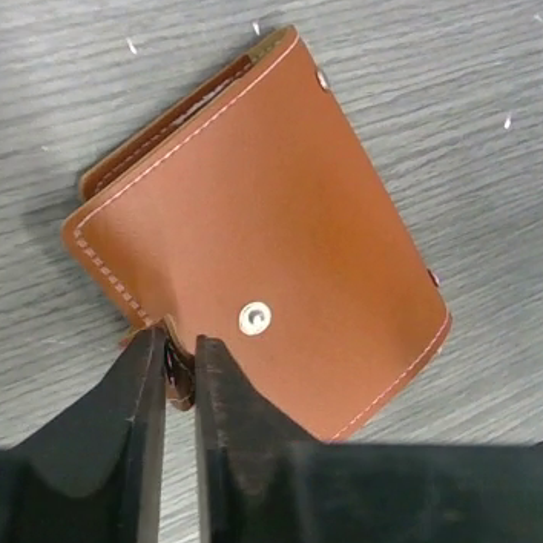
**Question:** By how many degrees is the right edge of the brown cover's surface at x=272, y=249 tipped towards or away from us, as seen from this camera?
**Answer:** away from us by 29 deg

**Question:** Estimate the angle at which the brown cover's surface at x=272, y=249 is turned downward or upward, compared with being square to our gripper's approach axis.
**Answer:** upward by 38 deg

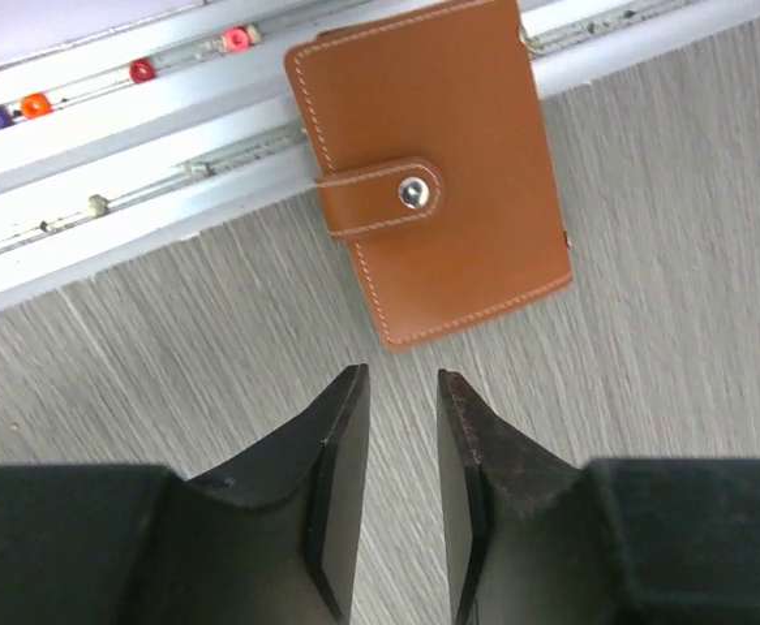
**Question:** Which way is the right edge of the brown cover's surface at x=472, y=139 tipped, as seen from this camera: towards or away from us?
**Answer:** away from us

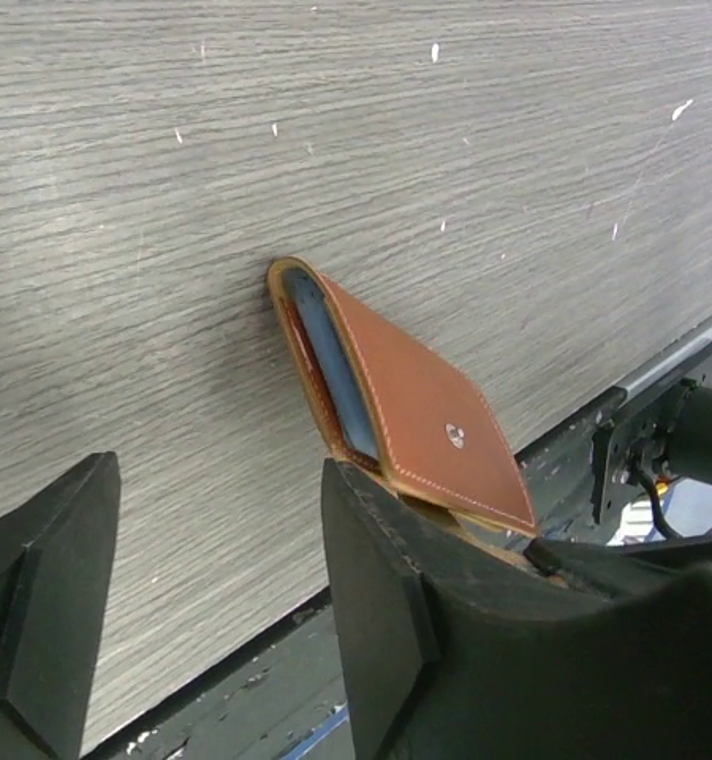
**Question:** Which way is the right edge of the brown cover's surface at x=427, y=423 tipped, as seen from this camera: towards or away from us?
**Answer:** away from us

